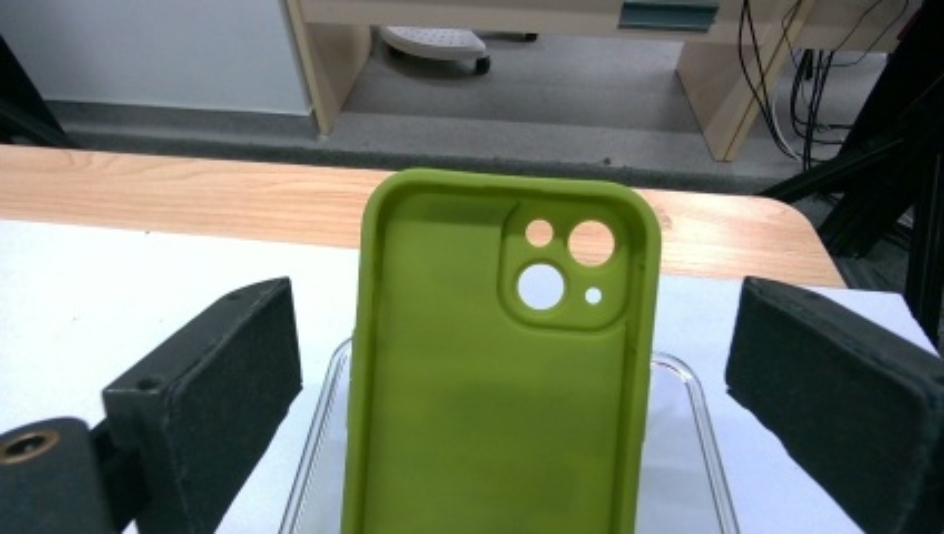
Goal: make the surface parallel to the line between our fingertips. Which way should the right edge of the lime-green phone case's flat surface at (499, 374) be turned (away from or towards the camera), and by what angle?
Turn it away from the camera by 1°.
